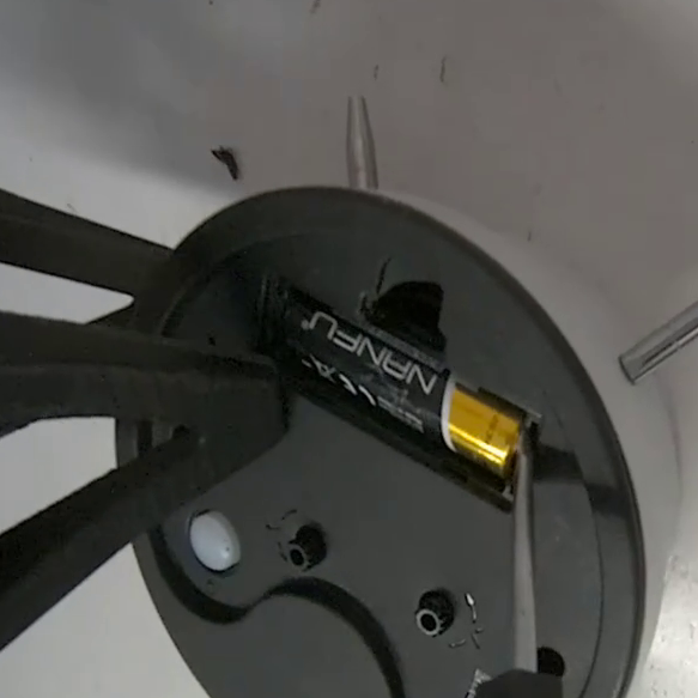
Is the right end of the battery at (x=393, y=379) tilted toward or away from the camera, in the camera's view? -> toward
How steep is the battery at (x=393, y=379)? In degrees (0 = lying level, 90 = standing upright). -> 1°
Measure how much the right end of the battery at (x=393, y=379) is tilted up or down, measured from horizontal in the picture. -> 29° down
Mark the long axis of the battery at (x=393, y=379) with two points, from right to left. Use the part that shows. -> (x=522, y=452) and (x=258, y=303)
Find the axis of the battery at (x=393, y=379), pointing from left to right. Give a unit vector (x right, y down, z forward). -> x=0.78, y=0.39, z=-0.48
